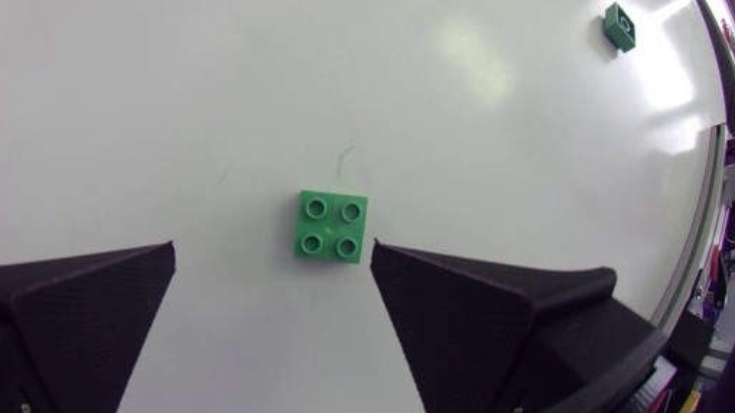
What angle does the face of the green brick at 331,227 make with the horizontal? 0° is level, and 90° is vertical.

3 degrees.

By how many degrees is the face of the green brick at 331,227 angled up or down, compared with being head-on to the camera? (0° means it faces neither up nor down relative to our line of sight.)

7 degrees down.

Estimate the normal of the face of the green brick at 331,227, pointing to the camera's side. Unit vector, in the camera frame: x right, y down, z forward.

(0.13, 0.05, -0.99)

